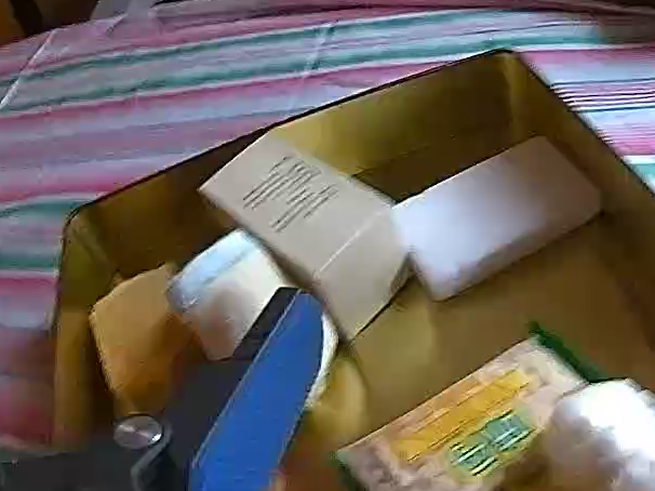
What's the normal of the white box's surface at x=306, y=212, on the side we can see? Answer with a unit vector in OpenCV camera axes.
x=-0.27, y=-0.63, z=-0.72
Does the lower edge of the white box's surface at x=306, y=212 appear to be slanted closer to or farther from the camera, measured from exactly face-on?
Closer to the camera
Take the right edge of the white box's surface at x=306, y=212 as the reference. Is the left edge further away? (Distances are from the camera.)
Yes
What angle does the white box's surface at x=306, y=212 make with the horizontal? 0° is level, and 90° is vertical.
0 degrees
